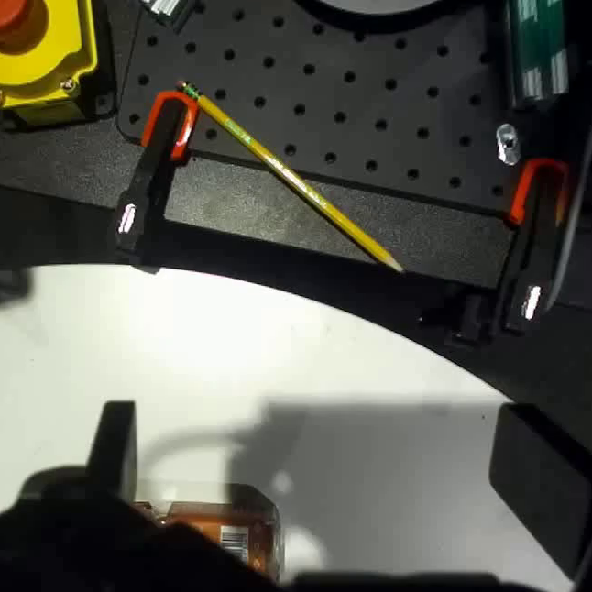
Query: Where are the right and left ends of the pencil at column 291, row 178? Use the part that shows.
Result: column 401, row 273 and column 180, row 83
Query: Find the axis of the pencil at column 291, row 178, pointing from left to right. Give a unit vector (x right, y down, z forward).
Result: x=0.75, y=0.66, z=0.03
